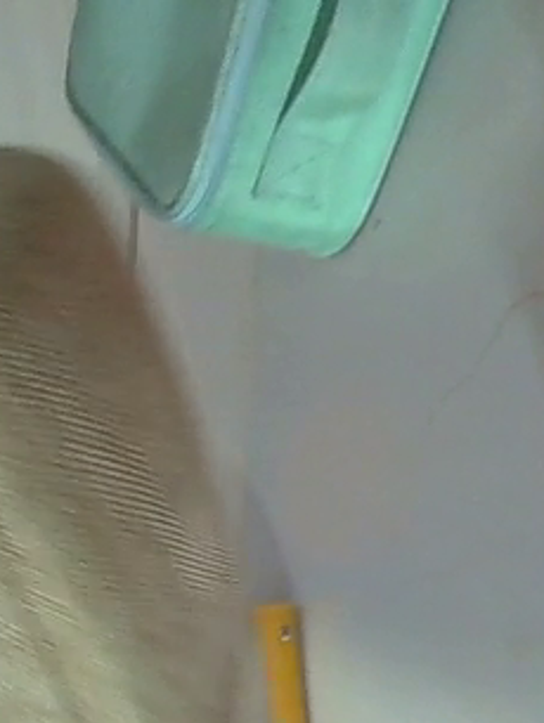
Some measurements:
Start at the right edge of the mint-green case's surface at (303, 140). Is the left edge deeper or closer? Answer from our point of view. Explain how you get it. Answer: Normal (right, down, forward): (0.38, 0.63, -0.68)
Result: Closer
